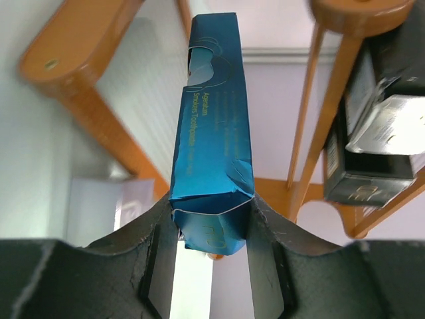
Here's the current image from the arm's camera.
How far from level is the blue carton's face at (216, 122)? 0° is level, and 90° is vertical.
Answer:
85°
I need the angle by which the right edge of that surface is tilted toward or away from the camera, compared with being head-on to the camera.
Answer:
2° toward
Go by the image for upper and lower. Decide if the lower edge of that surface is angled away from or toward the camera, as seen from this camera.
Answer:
toward
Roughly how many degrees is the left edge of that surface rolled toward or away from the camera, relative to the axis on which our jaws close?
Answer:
2° away
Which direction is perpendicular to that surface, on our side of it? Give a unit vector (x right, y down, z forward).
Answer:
(-0.04, -0.58, -0.81)
